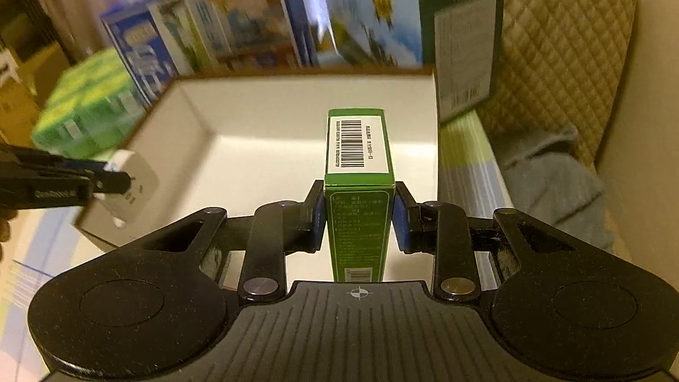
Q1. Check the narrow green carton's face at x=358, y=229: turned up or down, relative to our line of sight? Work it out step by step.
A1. Normal (right, down, forward): x=-0.03, y=0.74, z=-0.68
Result: down

